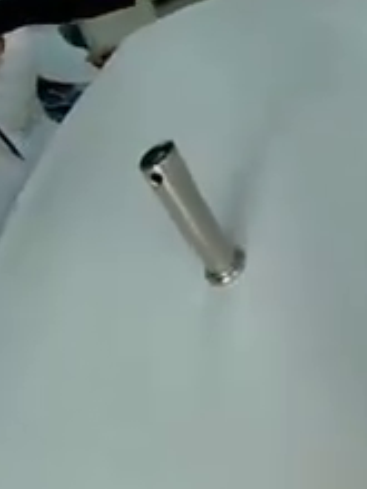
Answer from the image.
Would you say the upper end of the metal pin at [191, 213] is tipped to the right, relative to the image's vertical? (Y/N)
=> N
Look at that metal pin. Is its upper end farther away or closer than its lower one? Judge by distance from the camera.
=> Closer
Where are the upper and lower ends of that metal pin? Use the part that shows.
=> [152, 147] and [234, 278]
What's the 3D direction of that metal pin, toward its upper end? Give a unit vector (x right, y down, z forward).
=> [-0.50, -0.62, -0.61]
